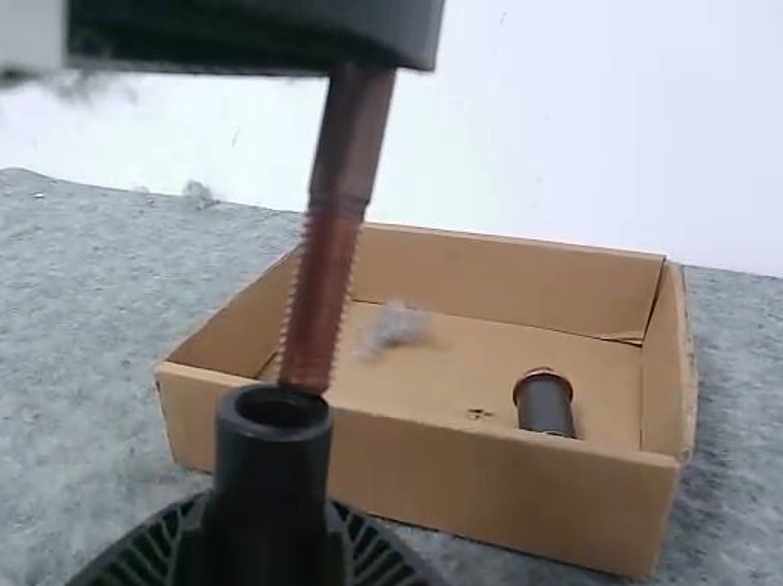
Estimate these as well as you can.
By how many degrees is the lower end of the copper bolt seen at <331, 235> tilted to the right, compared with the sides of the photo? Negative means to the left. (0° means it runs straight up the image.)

-11

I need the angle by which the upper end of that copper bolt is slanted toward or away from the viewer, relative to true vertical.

11 degrees away from the viewer

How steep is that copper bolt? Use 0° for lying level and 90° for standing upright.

74 degrees

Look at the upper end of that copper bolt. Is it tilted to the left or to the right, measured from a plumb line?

to the right

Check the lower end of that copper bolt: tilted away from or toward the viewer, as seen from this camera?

away from the viewer

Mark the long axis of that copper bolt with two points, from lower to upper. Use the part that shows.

<301, 391> and <363, 64>

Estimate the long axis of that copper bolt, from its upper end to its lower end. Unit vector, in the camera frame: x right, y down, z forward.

[-0.21, 0.96, 0.21]

